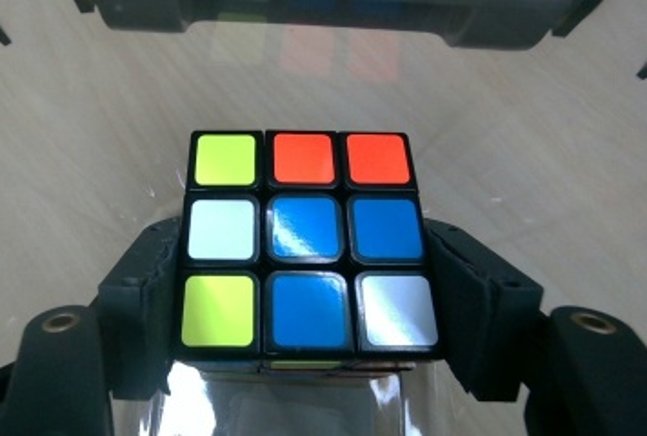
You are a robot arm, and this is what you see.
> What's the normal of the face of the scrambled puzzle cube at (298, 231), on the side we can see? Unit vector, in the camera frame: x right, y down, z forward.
x=0.15, y=-0.40, z=-0.90
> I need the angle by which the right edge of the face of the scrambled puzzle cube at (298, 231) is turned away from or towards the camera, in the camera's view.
6 degrees away
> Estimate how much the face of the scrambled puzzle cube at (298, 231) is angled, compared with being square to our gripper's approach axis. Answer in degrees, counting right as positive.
0
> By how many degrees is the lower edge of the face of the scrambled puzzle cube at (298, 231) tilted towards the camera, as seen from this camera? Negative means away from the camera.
22
